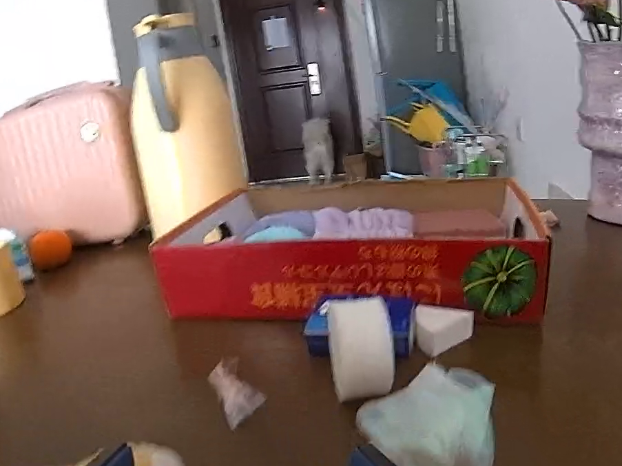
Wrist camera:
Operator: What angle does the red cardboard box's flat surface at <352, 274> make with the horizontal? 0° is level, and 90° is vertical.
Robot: 86°.
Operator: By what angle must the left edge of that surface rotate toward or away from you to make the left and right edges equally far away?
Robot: Turn it 9° toward me.
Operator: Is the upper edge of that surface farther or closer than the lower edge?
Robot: Closer.
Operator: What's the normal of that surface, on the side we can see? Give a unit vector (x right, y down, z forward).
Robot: x=-0.21, y=0.36, z=-0.91
